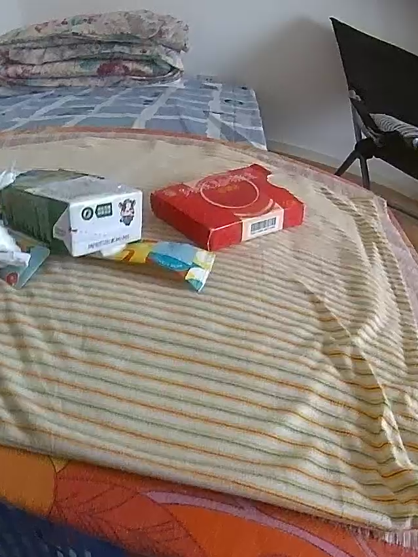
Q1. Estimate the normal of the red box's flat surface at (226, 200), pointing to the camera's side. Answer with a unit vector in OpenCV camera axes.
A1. x=0.16, y=-0.74, z=-0.65

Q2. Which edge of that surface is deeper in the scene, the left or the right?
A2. The right edge.

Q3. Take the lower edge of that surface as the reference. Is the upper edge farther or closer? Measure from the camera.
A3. Farther.

